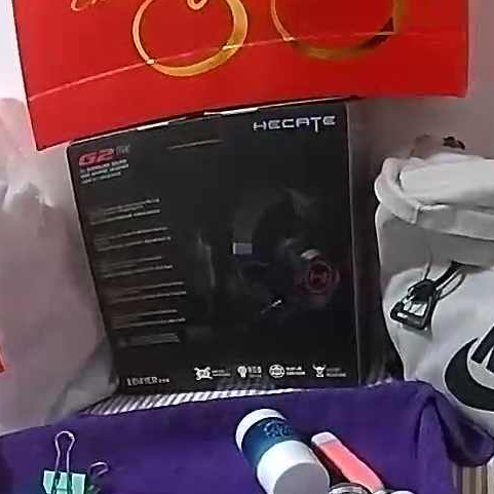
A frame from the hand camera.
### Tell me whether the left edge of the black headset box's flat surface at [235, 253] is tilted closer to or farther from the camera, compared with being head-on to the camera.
farther from the camera

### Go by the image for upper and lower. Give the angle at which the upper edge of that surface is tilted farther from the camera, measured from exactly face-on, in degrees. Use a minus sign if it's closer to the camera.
-17

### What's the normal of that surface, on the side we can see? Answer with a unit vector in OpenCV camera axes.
(-0.27, 0.28, -0.92)

